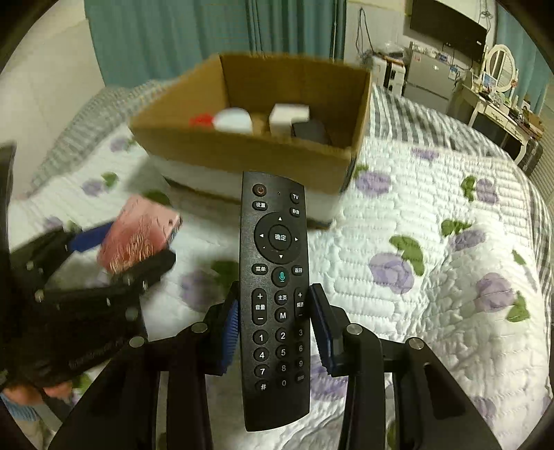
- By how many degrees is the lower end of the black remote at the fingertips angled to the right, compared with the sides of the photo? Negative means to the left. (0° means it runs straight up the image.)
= 0
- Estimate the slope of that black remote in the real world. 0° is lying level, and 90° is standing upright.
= 16°.
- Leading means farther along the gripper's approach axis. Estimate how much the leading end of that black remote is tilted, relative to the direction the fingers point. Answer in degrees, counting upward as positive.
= 60
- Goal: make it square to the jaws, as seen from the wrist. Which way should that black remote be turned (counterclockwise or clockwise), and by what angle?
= 0°.
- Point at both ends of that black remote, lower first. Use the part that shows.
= (275, 431) and (274, 171)
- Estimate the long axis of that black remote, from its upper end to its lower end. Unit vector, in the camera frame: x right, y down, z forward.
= (0.00, 0.95, -0.30)
